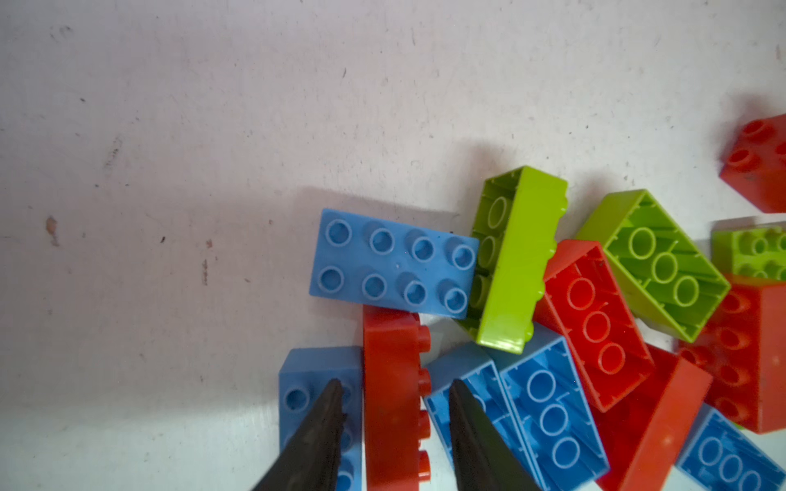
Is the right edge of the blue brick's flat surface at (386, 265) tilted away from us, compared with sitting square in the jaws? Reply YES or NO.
YES
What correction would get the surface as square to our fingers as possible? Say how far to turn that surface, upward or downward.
turn it 23° down
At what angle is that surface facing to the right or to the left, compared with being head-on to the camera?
7° right
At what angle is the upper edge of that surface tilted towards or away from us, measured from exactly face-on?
8° towards
